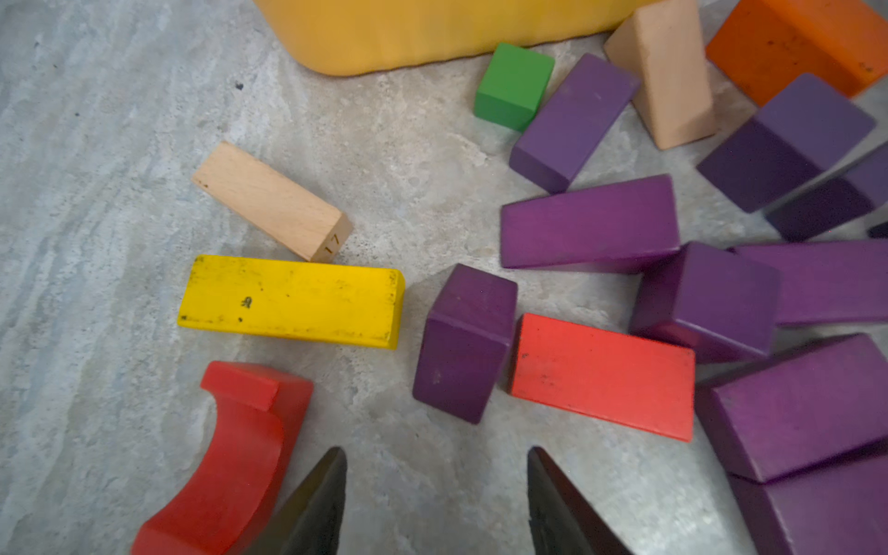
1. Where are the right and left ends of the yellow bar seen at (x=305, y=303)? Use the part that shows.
(x=402, y=314) and (x=182, y=288)
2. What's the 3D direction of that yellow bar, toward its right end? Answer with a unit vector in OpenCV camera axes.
(0.99, 0.10, -0.08)
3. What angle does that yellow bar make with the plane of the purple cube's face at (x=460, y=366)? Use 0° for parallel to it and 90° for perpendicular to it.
6 degrees
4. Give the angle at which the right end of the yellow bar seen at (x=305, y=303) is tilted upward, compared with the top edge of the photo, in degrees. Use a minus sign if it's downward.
-7
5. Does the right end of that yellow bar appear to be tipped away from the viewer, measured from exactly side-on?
no
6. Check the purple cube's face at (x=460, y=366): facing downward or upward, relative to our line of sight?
downward
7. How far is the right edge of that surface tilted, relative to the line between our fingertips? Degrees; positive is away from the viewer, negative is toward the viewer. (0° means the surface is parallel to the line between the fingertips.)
-14
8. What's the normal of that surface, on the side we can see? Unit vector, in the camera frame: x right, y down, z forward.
(-0.23, 0.39, -0.89)
